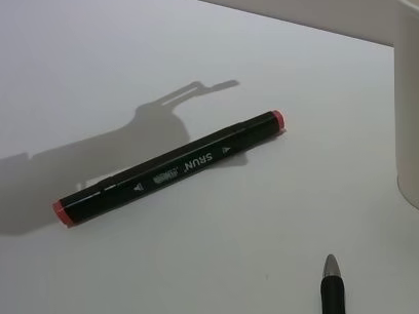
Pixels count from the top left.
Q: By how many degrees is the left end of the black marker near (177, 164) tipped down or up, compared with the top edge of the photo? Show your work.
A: Ends: left (58, 218); right (282, 117)
Result: 24° down
